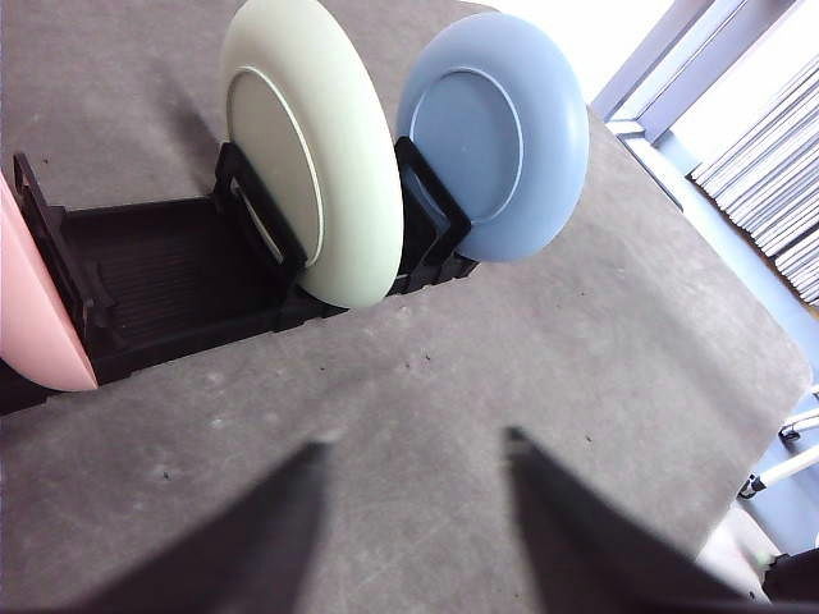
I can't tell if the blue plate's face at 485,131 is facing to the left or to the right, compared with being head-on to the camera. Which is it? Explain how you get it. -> Normal (right, down, forward): x=-0.76, y=0.26, z=-0.60
Result: Left.
